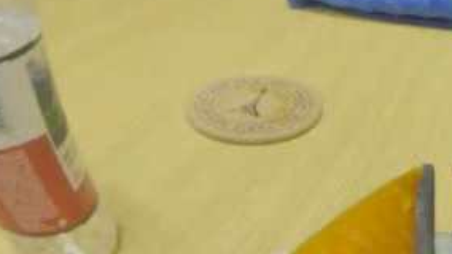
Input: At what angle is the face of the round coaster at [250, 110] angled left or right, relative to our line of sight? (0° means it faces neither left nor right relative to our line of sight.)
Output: 8° left
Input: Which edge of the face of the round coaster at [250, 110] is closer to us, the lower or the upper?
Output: lower
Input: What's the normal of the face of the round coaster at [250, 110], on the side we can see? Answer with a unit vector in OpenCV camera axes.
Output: [-0.10, -0.82, -0.56]
